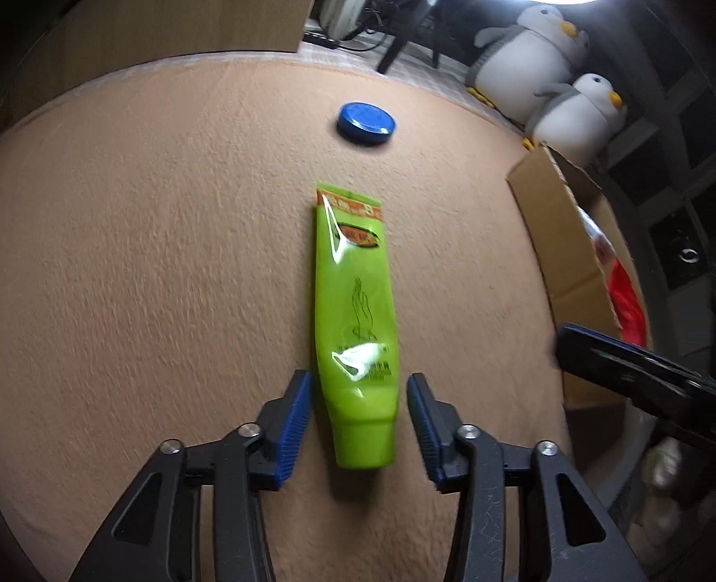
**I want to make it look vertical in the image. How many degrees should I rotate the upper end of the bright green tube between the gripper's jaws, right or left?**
turn it right by 4°

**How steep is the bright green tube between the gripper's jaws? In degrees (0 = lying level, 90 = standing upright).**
5°

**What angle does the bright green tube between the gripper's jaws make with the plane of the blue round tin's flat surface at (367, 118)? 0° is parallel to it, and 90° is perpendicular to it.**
7°

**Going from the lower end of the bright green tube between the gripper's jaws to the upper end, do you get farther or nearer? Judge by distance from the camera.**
farther

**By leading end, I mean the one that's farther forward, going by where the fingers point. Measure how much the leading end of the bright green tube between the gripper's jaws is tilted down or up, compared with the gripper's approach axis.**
up by 51°

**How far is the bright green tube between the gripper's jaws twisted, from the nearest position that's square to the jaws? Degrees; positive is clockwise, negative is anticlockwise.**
-5

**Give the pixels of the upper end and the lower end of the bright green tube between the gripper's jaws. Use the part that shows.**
(346, 181) and (367, 470)

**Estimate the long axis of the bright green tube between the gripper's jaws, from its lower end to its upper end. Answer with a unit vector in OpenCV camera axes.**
[-0.07, -0.90, 0.44]

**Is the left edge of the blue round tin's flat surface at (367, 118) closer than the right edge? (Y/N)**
Y

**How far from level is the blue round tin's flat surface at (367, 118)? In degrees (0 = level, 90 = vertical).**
2°

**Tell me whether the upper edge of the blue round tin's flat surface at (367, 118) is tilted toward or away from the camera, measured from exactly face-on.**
away from the camera

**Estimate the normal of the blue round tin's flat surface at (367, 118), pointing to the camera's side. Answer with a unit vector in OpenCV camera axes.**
[0.31, -0.32, -0.89]

